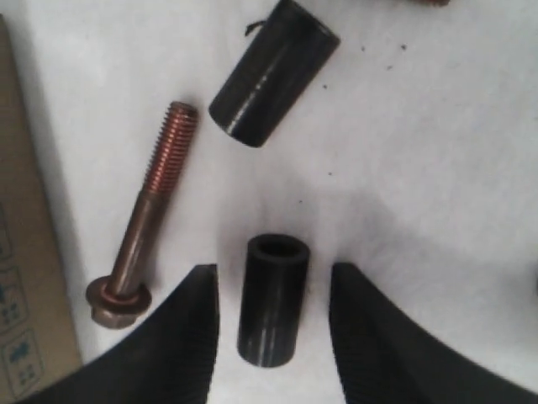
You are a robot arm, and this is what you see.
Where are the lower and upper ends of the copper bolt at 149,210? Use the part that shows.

107,328 and 186,103

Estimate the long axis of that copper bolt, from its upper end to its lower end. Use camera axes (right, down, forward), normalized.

x=-0.38, y=0.87, z=0.31

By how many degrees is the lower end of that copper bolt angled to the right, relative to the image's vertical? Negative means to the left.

-19

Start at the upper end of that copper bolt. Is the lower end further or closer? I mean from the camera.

Further

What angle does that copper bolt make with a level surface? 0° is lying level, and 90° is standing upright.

2°

